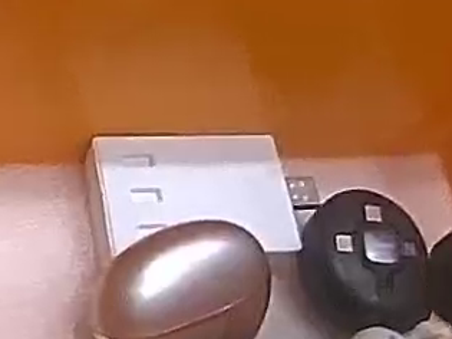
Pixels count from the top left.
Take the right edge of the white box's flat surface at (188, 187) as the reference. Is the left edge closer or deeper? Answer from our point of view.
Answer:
closer
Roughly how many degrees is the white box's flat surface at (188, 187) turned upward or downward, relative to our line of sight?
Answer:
31° upward
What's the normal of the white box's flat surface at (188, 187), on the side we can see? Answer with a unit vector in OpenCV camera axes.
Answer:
(0.37, -0.50, -0.78)
